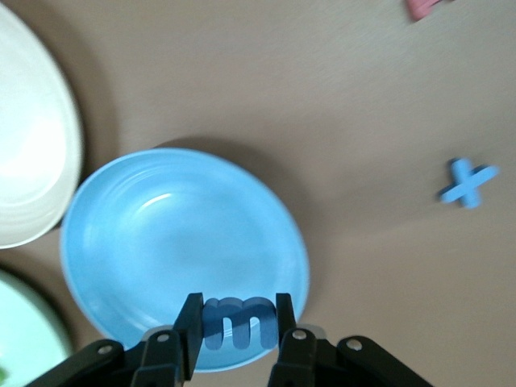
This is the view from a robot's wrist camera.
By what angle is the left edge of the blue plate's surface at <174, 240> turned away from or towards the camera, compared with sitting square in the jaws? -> Away by 6°.
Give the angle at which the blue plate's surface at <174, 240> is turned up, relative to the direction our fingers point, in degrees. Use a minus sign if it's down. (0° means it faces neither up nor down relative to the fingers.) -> -11
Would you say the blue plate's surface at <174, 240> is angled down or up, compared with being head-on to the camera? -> Down.
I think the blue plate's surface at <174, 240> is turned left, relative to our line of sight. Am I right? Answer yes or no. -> Yes.
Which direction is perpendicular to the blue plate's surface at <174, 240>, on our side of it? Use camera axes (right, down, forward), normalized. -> x=-0.09, y=0.30, z=-0.95
